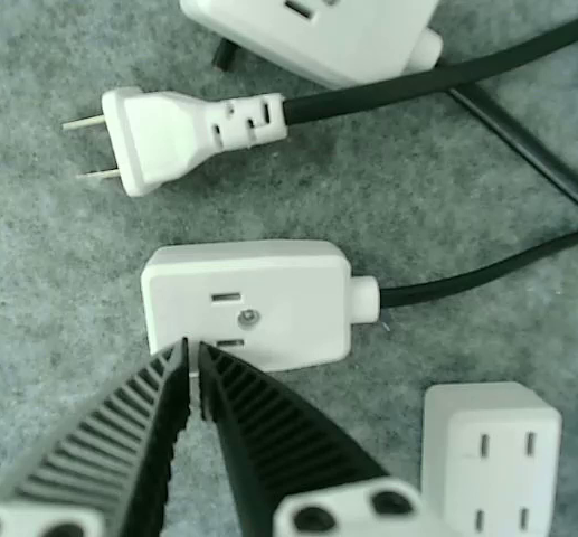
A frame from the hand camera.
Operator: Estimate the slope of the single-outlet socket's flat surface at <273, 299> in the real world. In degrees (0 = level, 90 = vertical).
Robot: 1 deg
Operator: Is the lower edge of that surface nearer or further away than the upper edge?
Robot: further away
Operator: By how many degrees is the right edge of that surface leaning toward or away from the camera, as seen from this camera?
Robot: away from the camera by 6 deg
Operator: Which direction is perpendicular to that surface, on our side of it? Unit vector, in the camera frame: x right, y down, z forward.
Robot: [0.13, 0.24, -0.96]
